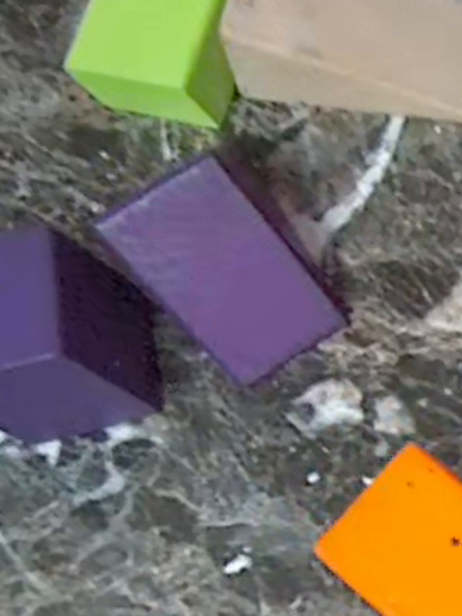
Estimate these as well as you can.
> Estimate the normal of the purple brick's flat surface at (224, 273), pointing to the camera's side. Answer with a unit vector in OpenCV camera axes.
(-0.16, 0.12, -0.98)
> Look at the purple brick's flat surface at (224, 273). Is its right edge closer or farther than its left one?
Closer
